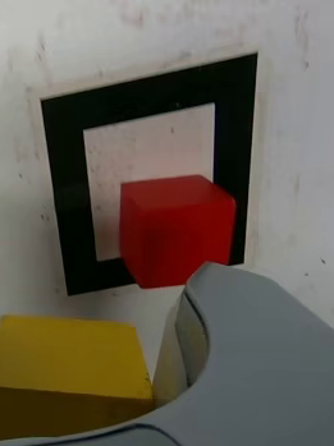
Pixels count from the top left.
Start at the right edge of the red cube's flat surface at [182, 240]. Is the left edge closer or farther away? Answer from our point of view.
Closer
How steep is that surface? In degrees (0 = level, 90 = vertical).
5 degrees
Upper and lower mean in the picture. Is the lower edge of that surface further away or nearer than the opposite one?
Further away
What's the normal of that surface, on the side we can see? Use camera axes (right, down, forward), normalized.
(0.28, 0.32, -0.91)
